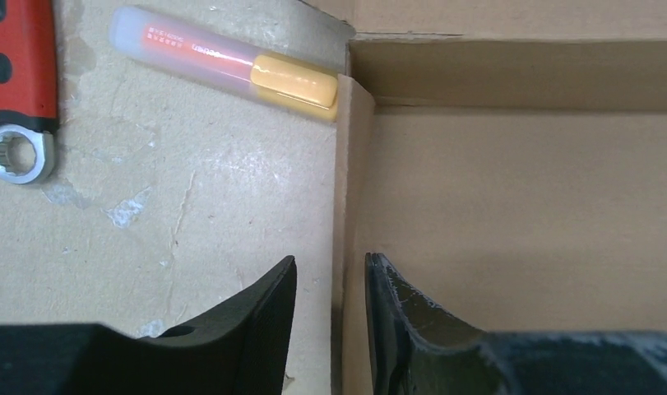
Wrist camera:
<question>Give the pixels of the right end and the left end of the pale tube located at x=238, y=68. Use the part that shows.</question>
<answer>x=340, y=100 and x=110, y=28</answer>
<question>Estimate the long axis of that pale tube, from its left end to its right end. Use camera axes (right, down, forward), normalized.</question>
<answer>[0.95, 0.31, -0.10]</answer>
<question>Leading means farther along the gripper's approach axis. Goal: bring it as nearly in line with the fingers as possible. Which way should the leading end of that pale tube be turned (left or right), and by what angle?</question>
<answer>Turn it 75 degrees right.</answer>
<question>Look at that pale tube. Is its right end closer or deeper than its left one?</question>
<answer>Closer.</answer>
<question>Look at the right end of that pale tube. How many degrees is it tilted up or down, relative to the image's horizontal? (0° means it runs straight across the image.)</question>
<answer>17 degrees down.</answer>
